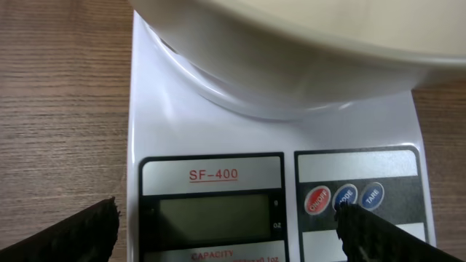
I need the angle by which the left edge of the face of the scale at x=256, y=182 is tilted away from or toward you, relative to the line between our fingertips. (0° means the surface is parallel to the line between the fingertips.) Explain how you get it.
Normal (right, down, forward): (0.11, -0.14, -0.98)
Line between the fingertips: (1.00, 0.01, 0.00)
Result: toward by 6 degrees

